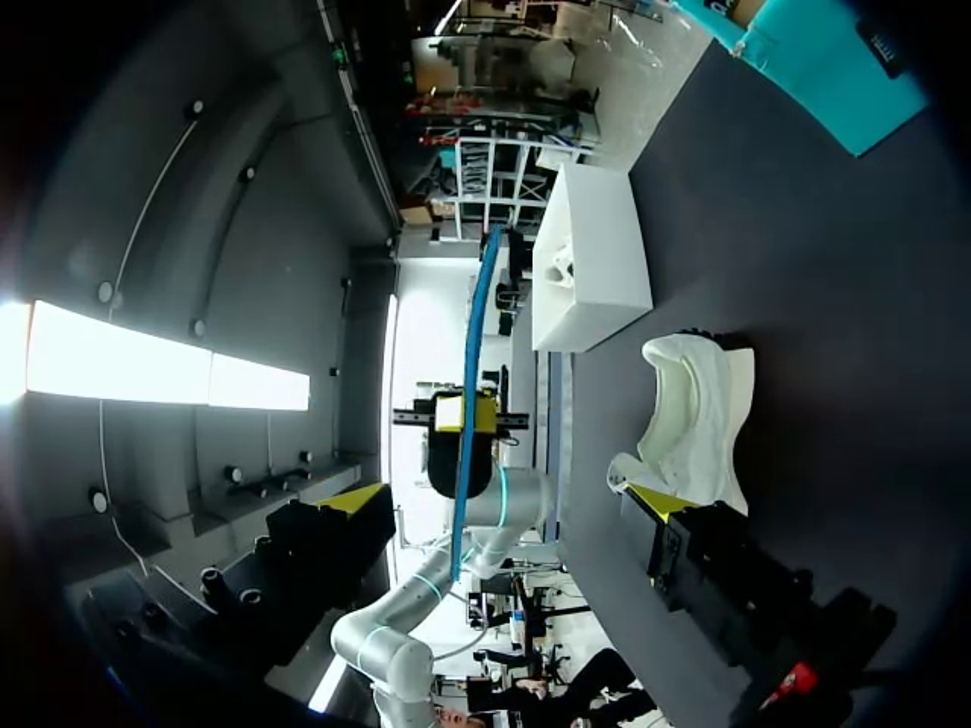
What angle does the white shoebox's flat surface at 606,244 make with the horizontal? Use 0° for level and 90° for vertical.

86°

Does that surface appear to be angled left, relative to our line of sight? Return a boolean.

false

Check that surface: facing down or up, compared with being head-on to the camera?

up

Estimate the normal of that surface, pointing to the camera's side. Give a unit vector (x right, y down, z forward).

[0.08, -0.17, -0.98]

